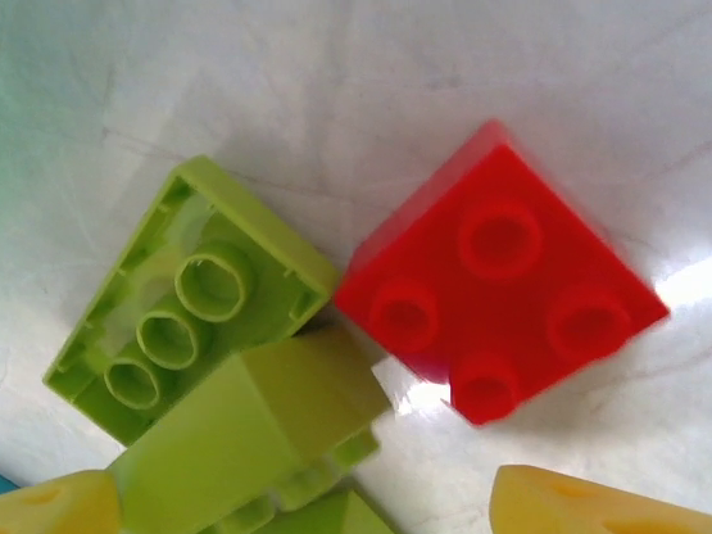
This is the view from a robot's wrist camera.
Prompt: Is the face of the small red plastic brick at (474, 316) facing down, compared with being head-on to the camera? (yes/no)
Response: Yes

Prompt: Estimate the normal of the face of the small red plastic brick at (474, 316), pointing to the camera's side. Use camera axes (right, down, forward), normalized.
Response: [-0.17, 0.38, -0.91]

